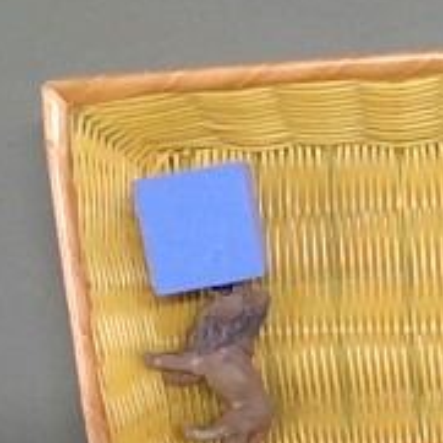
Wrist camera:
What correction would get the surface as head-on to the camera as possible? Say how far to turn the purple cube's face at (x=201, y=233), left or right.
Turn it 8 degrees right
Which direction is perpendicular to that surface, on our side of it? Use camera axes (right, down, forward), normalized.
x=-0.13, y=0.00, z=-0.99
